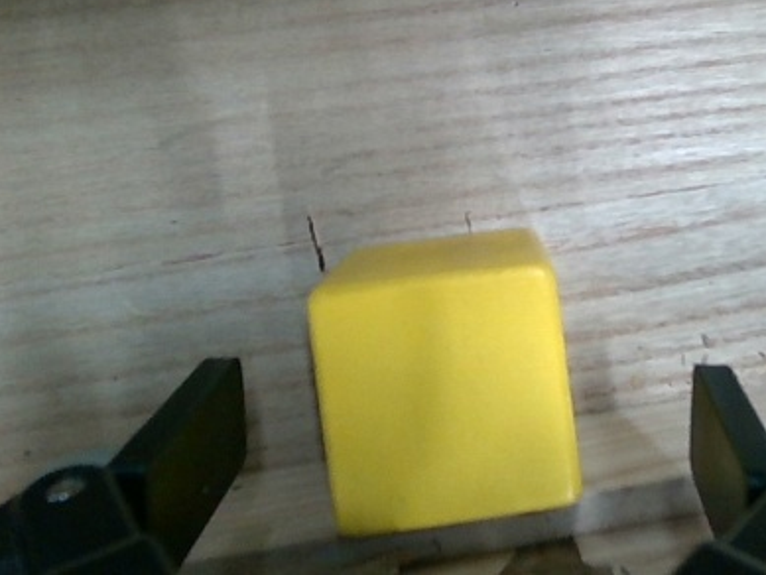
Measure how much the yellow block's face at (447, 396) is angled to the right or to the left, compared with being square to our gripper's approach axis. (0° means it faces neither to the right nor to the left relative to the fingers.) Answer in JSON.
{"direction": "right", "degrees": 2}

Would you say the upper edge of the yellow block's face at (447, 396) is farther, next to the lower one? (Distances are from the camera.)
no

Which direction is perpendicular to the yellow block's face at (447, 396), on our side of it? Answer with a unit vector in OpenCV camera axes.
x=-0.13, y=0.22, z=-0.97

